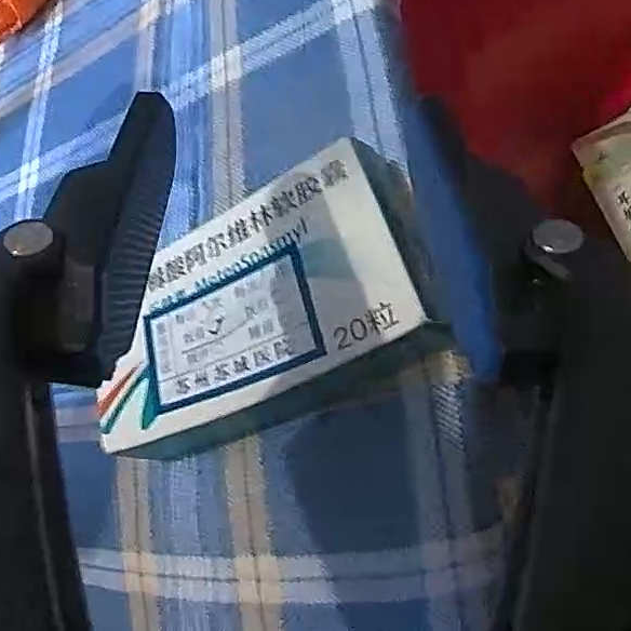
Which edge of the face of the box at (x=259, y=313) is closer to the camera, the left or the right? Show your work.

Normal (right, down, forward): (-0.52, -0.22, -0.82)
Result: Right

